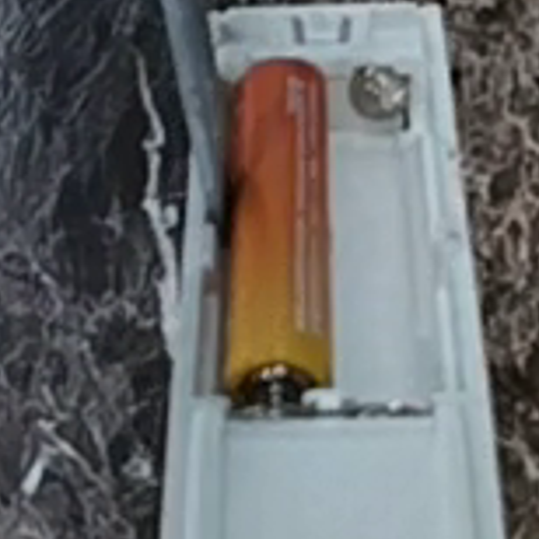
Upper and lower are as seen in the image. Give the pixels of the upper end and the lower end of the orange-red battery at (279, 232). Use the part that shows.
(275, 61) and (282, 404)
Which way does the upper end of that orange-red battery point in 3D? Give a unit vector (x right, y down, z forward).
x=-0.01, y=-0.79, z=0.61
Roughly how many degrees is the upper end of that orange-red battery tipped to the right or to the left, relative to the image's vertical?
To the left by 1 deg
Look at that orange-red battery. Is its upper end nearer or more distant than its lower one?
More distant
